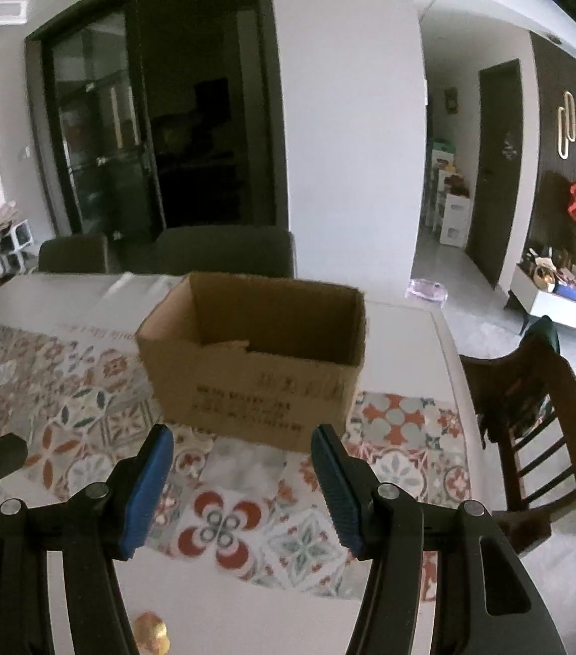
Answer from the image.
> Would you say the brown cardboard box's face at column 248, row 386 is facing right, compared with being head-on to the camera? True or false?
false
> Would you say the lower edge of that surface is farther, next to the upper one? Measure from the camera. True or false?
true
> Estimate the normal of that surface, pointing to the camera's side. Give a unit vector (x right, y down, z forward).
[-0.21, 0.59, -0.78]
